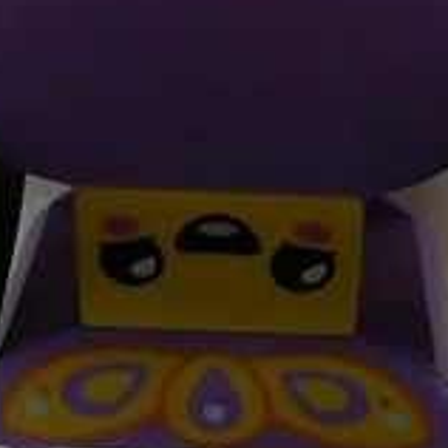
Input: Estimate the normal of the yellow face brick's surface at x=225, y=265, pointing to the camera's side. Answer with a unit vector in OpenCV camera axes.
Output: x=-0.06, y=0.58, z=-0.81
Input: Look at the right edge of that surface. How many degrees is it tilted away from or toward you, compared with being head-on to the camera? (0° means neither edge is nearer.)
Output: Toward by 4 degrees
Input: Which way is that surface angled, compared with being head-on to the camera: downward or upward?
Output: Down
